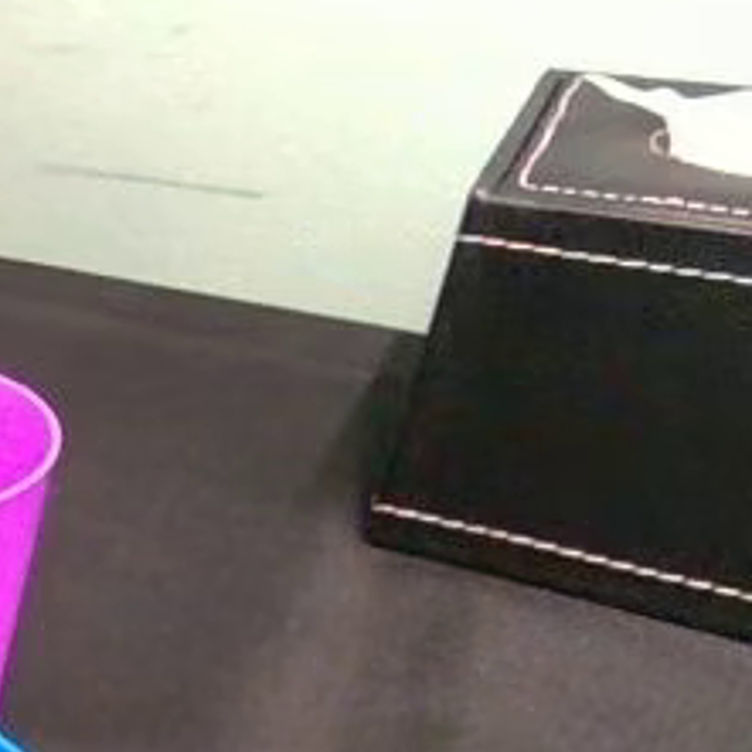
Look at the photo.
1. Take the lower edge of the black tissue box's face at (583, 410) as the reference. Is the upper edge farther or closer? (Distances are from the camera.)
closer
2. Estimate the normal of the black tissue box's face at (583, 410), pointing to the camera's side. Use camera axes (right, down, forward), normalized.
x=-0.19, y=0.38, z=-0.90
